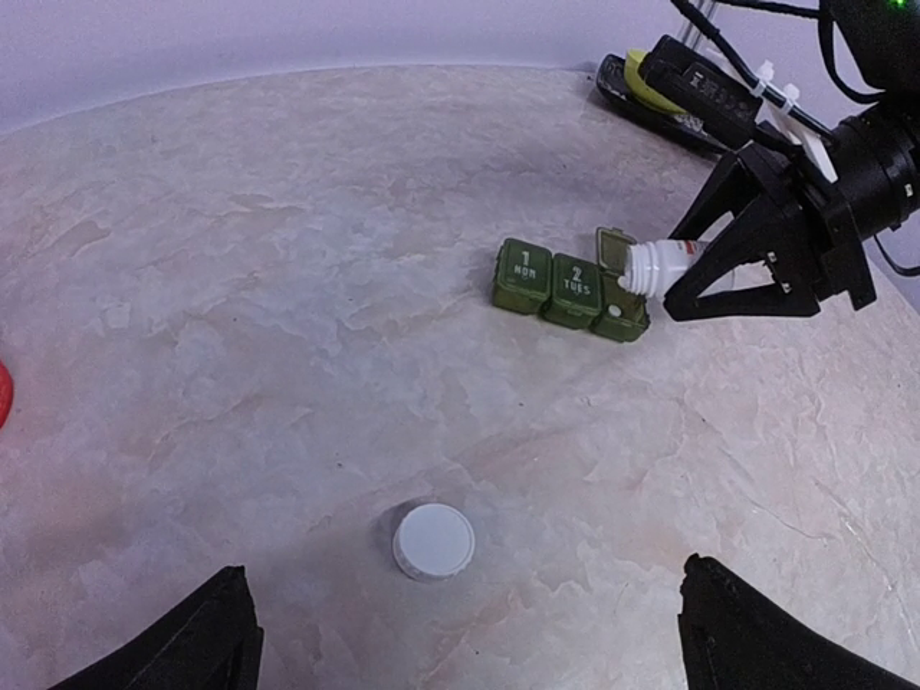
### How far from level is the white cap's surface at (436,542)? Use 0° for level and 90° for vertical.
0°

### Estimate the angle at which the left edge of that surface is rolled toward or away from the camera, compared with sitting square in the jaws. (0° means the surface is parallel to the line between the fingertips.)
14° toward

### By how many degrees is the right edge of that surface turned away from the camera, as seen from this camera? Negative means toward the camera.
11

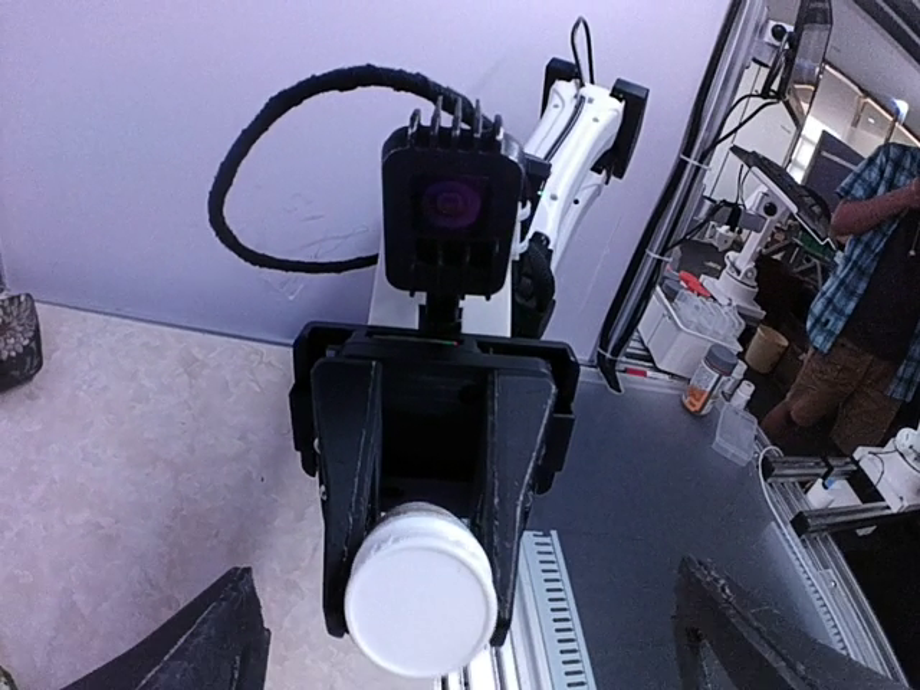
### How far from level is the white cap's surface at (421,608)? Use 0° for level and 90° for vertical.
46°

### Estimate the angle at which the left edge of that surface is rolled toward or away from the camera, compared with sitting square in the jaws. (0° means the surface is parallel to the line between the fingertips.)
2° toward

